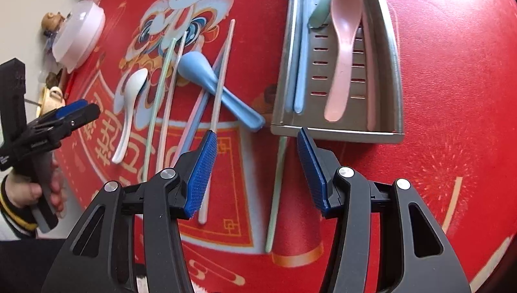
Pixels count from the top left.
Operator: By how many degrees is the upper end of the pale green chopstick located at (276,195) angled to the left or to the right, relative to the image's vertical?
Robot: 8° right
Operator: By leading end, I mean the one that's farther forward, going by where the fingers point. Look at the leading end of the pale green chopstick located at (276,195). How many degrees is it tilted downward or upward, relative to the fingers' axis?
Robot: 54° up
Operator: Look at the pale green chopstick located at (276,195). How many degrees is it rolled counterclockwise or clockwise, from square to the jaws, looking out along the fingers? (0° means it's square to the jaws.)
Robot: 9° CW
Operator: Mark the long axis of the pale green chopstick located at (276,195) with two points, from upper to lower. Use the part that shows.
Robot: (283,136) and (267,253)
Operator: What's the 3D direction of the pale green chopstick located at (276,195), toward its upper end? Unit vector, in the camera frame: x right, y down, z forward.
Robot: x=0.12, y=-0.99, z=0.08
